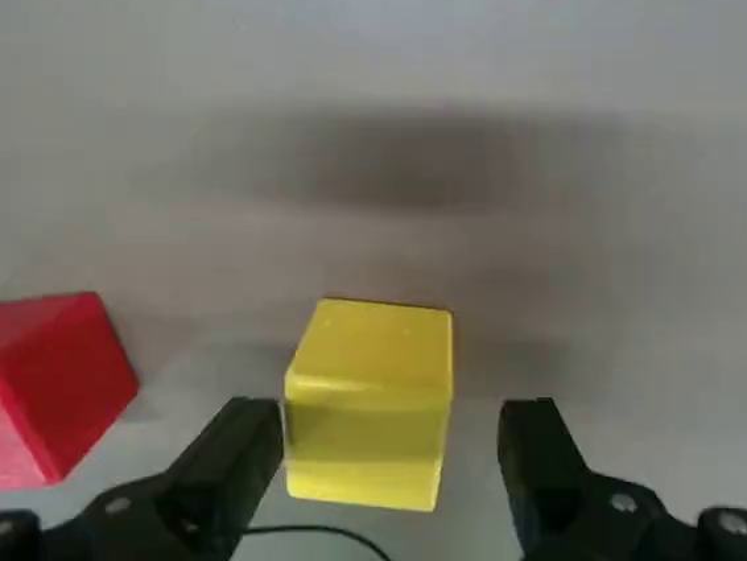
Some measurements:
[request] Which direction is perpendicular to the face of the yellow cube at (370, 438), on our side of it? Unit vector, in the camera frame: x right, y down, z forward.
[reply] [-0.14, 0.42, -0.90]
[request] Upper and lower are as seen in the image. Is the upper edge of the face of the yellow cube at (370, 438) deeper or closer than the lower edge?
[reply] closer
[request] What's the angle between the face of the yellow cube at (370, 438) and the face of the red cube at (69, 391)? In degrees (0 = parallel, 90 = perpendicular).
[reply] 90°
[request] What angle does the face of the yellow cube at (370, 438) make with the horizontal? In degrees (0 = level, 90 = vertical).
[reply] 2°
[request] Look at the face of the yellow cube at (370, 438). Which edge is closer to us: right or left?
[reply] right
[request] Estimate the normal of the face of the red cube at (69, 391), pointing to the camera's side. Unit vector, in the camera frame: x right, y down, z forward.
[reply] [0.97, -0.12, -0.21]
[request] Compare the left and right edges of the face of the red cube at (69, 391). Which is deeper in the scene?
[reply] right
